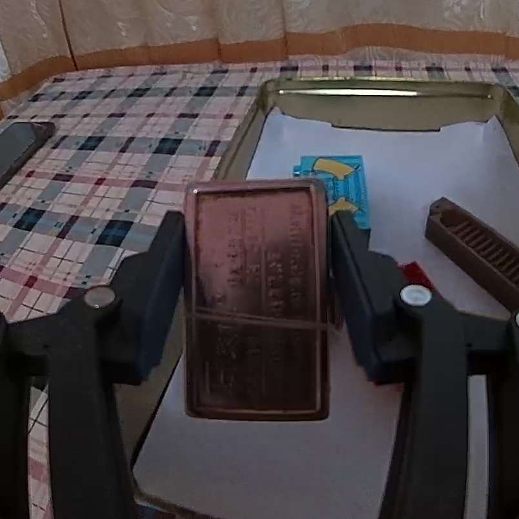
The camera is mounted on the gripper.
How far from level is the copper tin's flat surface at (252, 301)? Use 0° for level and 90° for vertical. 35°
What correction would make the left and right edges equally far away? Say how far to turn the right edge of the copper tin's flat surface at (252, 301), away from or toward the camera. turn it 6° away from the camera
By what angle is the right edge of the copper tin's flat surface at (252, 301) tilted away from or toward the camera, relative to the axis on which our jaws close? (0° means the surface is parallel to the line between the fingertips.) 6° toward
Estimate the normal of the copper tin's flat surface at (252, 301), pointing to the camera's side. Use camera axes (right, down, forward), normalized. x=-0.09, y=-0.09, z=-0.99
